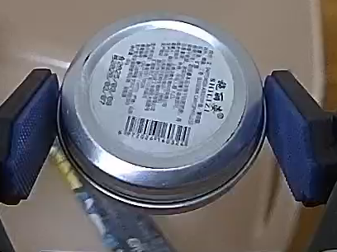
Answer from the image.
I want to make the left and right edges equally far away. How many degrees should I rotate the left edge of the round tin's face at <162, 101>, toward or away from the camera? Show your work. Normal (right, down, forward): x=0.01, y=-0.40, z=-0.92
Result: 0°
